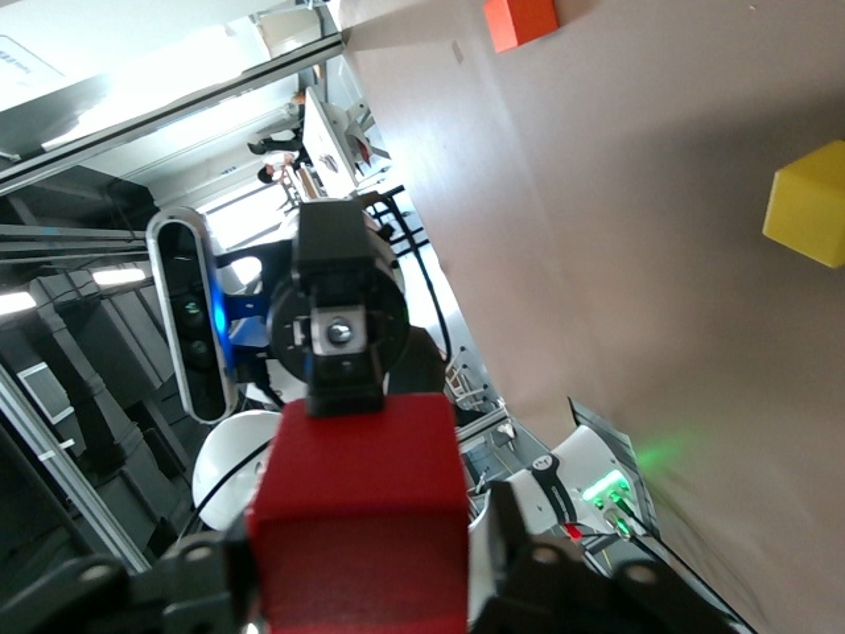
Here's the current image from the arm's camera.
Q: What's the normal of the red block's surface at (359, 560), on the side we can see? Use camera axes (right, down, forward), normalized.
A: x=0.03, y=0.19, z=-0.98
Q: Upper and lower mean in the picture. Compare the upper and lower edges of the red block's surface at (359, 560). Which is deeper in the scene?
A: The lower edge
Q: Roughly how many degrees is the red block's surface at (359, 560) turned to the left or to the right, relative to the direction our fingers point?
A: 2° to the right
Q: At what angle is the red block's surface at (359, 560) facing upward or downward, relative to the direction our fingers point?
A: 5° downward
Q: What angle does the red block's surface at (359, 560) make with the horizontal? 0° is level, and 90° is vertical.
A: 79°
